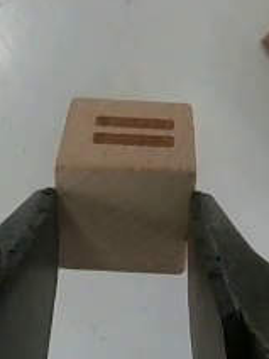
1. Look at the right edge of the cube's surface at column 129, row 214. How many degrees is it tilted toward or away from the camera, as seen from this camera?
2 deg toward
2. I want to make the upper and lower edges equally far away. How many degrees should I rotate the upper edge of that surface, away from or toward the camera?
turn it 38 deg away from the camera
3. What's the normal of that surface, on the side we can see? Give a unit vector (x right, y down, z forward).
[-0.02, 0.58, -0.81]
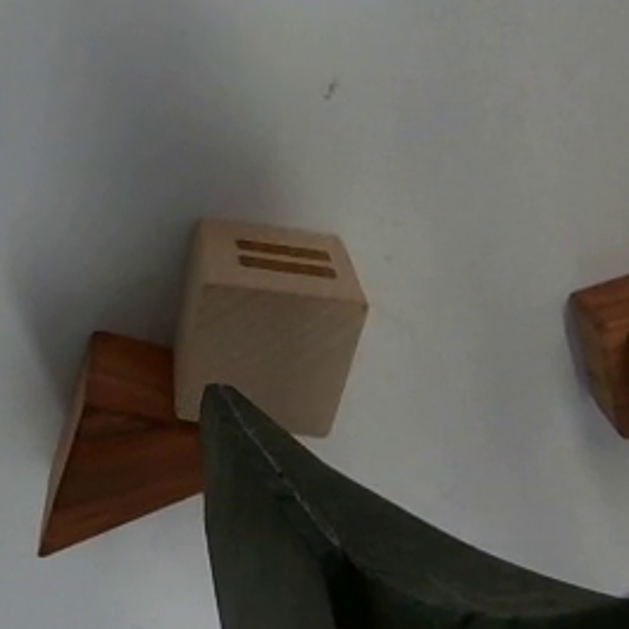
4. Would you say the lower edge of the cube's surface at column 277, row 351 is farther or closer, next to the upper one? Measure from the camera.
farther
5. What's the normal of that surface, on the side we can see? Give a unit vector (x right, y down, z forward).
[0.16, 0.46, -0.87]
